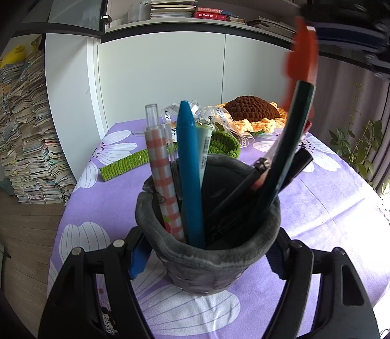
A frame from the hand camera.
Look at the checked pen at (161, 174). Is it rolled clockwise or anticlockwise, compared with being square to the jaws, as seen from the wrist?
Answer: Anticlockwise.
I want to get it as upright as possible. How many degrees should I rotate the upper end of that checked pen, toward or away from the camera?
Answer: Turn it 28 degrees toward the camera.
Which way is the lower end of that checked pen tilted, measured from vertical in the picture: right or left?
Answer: Right.
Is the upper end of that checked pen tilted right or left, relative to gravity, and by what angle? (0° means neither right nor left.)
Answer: 2 degrees left.
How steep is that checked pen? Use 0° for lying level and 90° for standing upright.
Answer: 62 degrees.
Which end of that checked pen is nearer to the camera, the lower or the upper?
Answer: Upper.
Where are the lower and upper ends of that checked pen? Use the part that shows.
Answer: (178, 242) and (150, 104)
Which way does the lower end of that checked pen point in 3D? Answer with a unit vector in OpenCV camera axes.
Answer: [0.16, 0.97, 0.19]
